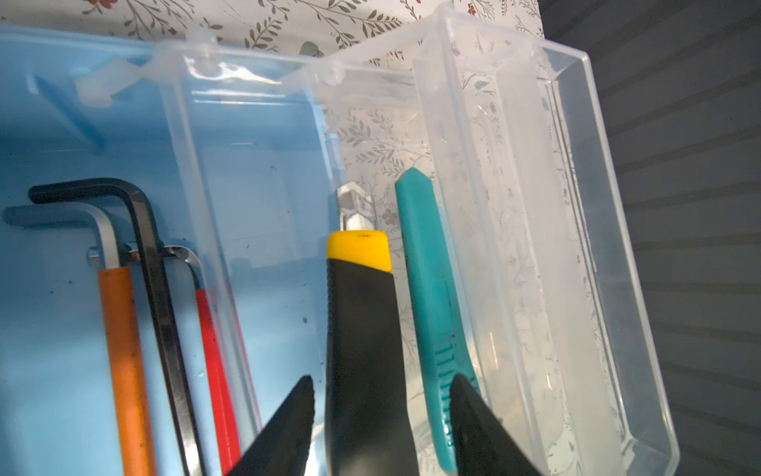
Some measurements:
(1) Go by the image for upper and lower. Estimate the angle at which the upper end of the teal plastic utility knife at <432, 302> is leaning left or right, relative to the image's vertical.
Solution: 7 degrees left.
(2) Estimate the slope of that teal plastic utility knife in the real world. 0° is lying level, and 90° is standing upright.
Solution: 2 degrees.
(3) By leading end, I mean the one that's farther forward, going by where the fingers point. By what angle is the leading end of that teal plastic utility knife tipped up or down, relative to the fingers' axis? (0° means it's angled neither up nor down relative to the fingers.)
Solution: 56 degrees up.
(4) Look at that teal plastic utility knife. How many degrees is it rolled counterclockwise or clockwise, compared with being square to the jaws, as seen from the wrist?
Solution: 8 degrees counterclockwise.
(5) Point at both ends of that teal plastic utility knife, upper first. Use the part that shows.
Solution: <415, 167> and <454, 472>
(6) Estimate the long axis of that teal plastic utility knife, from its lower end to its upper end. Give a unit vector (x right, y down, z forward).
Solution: (-0.12, -0.99, 0.12)
